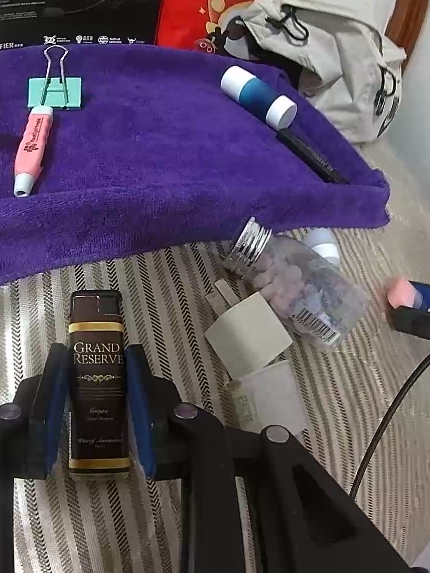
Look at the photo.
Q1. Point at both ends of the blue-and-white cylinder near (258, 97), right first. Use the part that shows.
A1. (291, 123) and (223, 74)

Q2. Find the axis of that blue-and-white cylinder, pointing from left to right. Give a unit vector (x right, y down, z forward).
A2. [0.64, 0.76, -0.10]

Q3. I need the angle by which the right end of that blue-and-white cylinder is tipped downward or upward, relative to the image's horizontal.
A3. 35 degrees downward

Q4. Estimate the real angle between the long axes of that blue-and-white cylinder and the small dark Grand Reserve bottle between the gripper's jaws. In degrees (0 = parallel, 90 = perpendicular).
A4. 34 degrees

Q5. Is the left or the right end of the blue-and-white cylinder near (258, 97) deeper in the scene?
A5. the left end

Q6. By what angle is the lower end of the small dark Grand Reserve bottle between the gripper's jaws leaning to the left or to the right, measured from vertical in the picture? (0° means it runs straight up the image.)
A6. 1 degree to the left

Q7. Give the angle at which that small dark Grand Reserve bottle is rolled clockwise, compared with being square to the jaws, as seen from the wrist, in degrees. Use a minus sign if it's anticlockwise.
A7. 1

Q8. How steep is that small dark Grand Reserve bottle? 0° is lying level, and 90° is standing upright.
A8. 2 degrees

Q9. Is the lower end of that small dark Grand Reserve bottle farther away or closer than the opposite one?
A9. closer

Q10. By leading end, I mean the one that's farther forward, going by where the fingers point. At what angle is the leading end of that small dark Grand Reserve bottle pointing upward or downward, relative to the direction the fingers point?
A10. 47 degrees upward

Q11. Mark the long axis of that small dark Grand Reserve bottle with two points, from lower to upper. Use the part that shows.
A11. (98, 474) and (100, 289)

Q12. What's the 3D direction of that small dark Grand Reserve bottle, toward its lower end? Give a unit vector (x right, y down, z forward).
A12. [0.16, 0.90, -0.40]

